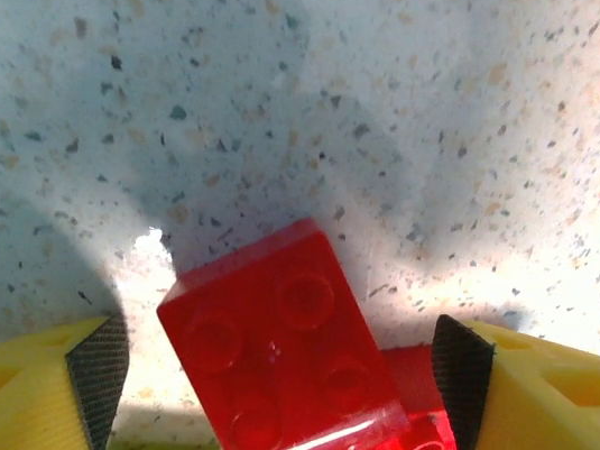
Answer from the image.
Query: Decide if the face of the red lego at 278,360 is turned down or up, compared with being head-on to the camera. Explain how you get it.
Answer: Normal (right, down, forward): (0.13, 0.25, -0.96)
Result: down
